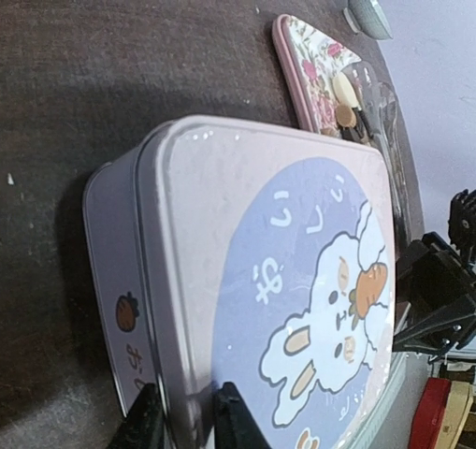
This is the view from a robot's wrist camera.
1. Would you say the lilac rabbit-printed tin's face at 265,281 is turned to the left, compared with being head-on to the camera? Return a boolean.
False
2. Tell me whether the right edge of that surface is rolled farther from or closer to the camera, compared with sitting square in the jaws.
Farther.
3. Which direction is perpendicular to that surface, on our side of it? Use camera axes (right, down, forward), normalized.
(0.71, -0.05, -0.70)
